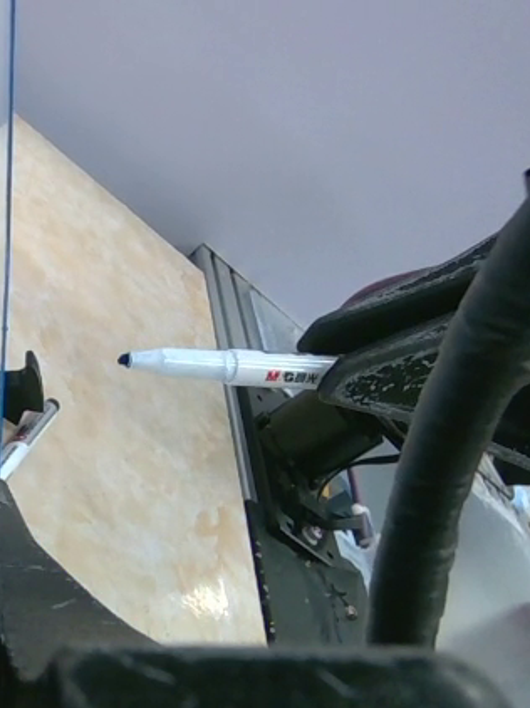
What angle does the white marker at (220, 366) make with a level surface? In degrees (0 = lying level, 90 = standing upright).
31°
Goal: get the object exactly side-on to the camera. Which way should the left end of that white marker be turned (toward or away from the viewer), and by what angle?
turn it away from the viewer by 22°
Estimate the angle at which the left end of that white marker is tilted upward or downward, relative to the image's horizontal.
upward by 5°
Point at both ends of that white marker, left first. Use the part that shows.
(118, 357) and (332, 376)
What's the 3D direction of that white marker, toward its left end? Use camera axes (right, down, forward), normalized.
(-0.90, -0.10, -0.42)
